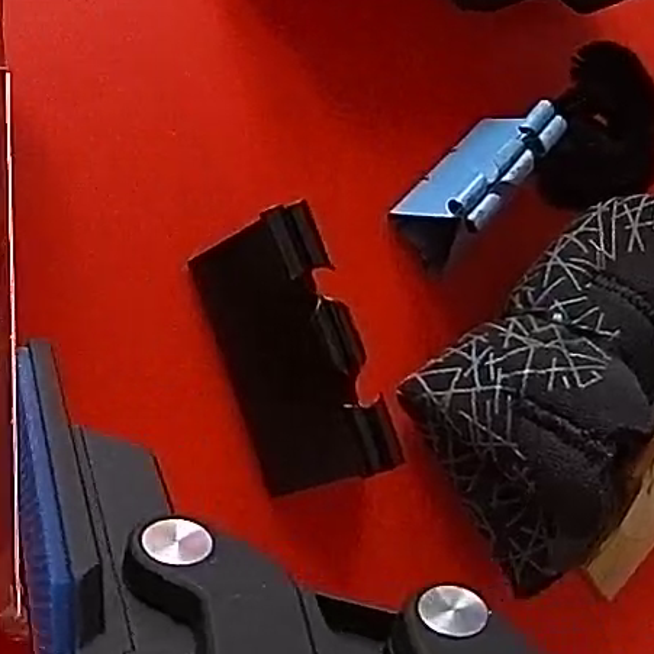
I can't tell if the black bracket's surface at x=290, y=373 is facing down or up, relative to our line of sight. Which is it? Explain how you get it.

Normal (right, down, forward): x=-0.64, y=0.27, z=-0.72
Result: Down

